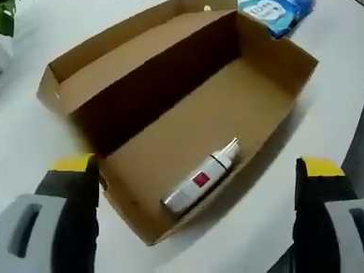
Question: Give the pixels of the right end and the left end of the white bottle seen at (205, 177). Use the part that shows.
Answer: (238, 141) and (169, 210)

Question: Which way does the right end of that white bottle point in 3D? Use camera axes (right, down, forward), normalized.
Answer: [0.72, -0.65, 0.25]

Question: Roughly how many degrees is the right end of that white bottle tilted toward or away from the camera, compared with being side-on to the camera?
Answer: Away from the camera by 11 degrees

